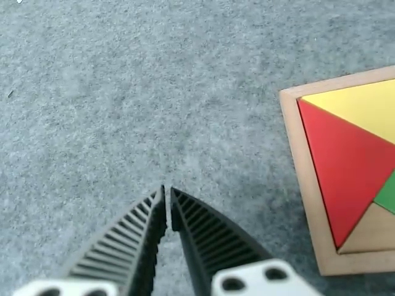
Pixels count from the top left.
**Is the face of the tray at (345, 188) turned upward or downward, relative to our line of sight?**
upward

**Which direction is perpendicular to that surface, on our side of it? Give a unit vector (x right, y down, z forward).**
x=-0.35, y=-0.38, z=-0.85

